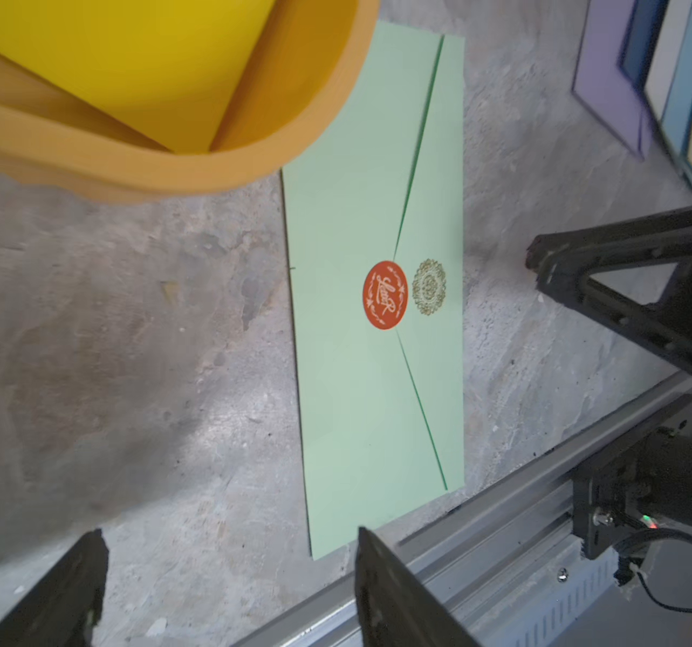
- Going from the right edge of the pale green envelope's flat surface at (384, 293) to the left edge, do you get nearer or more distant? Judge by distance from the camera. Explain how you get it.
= Normal (right, down, forward): x=0.67, y=0.10, z=-0.74
Result: nearer
